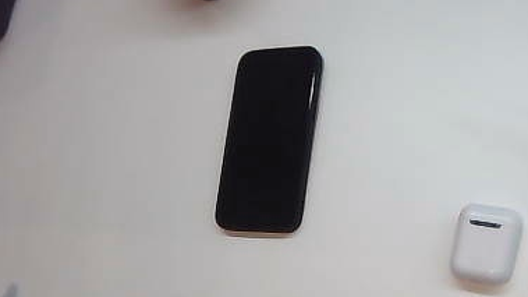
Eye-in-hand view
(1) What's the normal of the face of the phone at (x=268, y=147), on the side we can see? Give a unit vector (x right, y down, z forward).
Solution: (-0.49, -0.33, -0.81)
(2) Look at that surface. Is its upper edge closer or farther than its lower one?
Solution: Farther
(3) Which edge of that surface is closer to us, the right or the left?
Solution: Right
